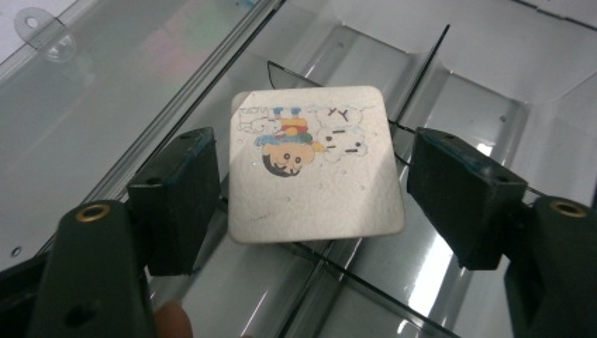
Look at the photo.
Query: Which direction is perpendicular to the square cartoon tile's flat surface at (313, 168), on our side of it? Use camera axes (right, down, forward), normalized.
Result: (-0.01, -0.38, -0.93)
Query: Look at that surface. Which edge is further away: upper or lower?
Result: The upper edge
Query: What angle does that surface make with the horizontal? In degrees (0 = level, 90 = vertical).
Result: 1°
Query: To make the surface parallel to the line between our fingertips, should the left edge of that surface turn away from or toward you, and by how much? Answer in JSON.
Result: {"turn": "toward", "degrees": 1}
